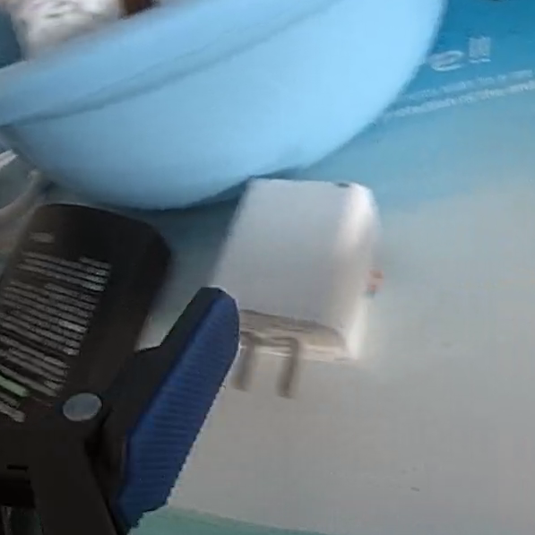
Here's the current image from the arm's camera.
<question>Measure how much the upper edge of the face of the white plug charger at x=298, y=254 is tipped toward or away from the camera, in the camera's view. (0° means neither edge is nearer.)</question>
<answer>away by 30 deg</answer>
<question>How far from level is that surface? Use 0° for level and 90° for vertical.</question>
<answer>3 deg</answer>
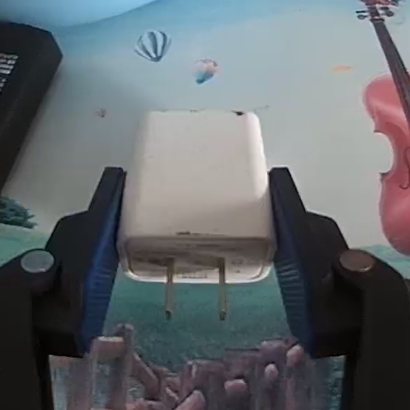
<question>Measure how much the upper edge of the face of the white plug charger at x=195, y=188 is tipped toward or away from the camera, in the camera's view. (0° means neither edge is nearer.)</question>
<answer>away by 31 deg</answer>
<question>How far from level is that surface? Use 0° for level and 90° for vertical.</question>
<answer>8 deg</answer>
